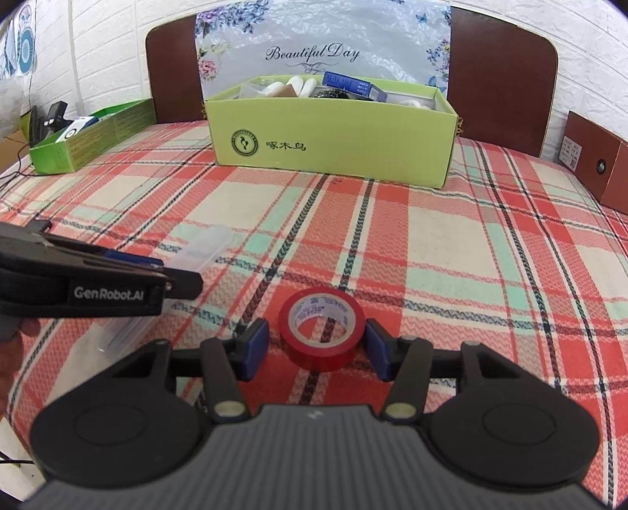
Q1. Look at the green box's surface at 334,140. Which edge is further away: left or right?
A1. the left edge

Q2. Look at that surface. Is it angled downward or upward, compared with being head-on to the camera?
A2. down

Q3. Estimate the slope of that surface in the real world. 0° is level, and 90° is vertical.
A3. 87 degrees

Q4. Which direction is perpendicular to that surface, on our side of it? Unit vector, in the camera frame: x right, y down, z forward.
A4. [-0.25, 0.68, -0.69]

